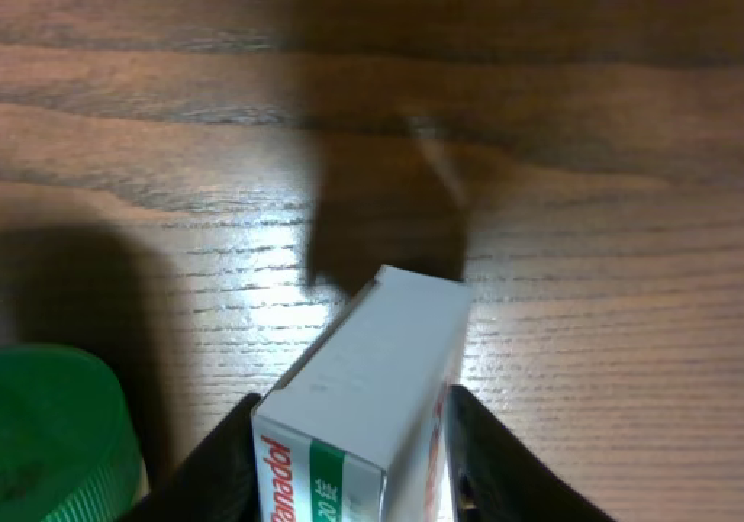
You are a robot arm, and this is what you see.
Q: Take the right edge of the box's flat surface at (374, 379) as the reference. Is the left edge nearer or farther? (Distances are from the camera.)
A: Nearer.
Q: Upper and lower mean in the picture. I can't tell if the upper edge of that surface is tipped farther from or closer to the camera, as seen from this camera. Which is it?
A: Farther from the camera.
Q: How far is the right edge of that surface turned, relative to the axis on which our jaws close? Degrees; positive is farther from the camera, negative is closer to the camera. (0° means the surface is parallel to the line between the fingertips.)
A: 6
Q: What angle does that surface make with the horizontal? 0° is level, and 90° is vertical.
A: 84°.
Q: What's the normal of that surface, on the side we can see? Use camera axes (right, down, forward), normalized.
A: x=0.13, y=-0.82, z=-0.55
